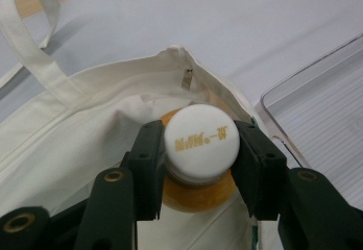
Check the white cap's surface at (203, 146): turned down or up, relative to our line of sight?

Up.

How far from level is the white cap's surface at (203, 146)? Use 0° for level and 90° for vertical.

3 degrees.

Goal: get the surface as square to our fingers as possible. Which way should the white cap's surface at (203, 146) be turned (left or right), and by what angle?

0 degrees.

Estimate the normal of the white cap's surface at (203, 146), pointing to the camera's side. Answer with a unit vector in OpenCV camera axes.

(0.02, -0.25, -0.97)

